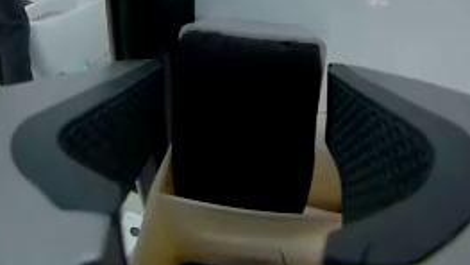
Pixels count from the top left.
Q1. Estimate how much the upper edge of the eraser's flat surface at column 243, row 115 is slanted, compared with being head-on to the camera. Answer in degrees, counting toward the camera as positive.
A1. 20

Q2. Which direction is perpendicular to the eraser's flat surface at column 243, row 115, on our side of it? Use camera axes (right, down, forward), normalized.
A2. (-0.05, 0.40, -0.92)

